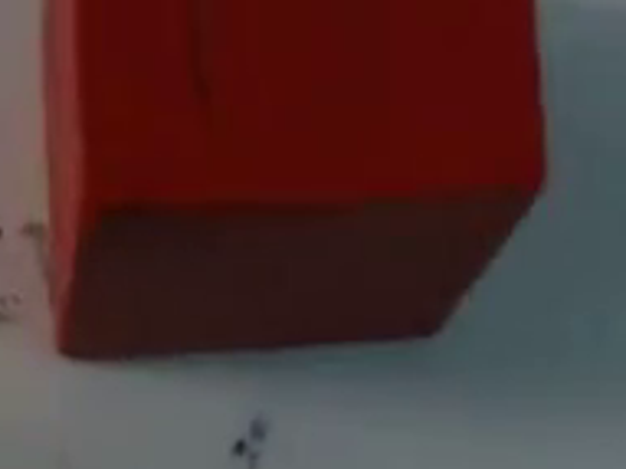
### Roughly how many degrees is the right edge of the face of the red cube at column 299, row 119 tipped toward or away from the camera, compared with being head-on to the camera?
9 degrees away from the camera.

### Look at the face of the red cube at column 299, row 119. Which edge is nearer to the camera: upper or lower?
The lower edge.

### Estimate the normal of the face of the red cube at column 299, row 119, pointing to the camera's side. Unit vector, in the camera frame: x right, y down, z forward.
x=0.15, y=-0.38, z=-0.91

